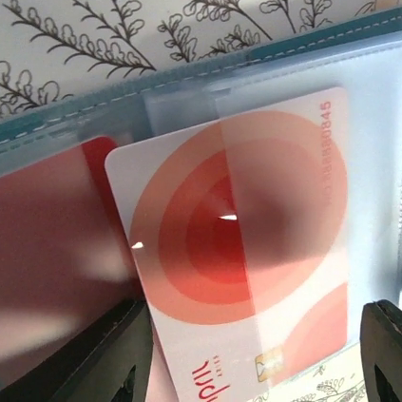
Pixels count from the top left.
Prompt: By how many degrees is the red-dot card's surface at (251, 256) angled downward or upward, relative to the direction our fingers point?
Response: 0°.

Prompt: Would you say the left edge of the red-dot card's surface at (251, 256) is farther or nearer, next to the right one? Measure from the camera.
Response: Nearer.

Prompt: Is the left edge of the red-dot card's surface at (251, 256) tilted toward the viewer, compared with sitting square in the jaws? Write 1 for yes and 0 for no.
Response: 1

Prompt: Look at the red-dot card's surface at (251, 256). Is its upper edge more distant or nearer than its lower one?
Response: Nearer.

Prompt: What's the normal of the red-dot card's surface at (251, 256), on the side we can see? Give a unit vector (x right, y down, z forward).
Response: (0.33, 0.43, -0.84)

